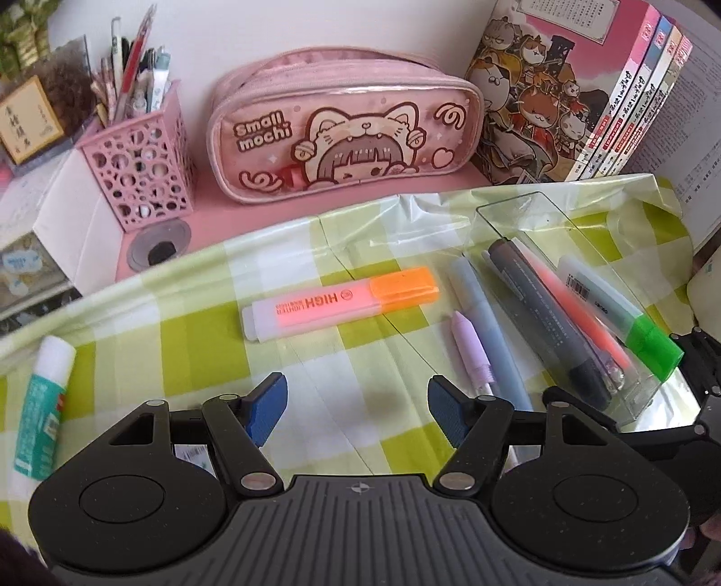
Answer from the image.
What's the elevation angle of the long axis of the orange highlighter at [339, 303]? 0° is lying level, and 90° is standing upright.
1 degree
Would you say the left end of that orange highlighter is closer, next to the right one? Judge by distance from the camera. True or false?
true
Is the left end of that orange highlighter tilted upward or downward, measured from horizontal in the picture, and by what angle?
13 degrees down
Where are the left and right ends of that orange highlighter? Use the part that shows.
[242, 327] and [437, 280]
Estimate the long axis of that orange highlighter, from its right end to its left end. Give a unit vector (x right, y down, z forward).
[-0.95, 0.22, -0.22]
